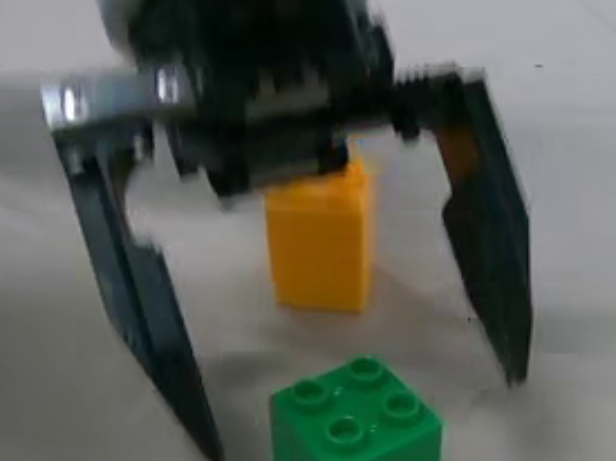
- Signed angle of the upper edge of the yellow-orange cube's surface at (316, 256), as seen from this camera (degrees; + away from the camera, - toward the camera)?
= -34
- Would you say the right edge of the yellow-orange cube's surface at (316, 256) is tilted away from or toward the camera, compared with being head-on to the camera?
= Toward.
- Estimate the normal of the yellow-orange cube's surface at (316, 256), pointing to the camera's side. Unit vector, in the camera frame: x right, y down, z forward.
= (-0.13, 0.53, -0.84)
